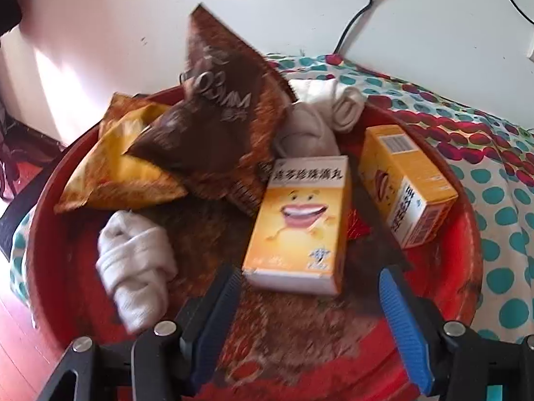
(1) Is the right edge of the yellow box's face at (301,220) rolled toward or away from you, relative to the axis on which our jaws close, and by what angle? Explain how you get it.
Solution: Normal (right, down, forward): [-0.29, -0.60, -0.75]
Line between the fingertips: [0.99, 0.01, -0.13]
Result: Toward me by 11 degrees
